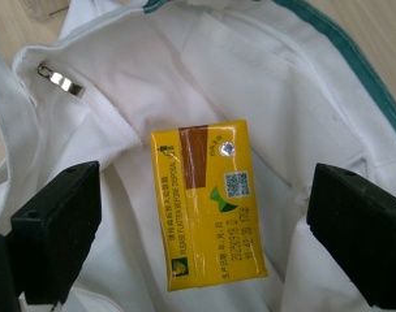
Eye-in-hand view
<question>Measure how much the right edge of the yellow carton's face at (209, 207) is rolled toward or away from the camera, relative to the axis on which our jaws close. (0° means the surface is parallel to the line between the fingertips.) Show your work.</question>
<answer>Normal (right, down, forward): x=0.09, y=-0.10, z=-0.99
Line between the fingertips: x=1.00, y=0.01, z=0.08
Result: away from the camera by 1°</answer>
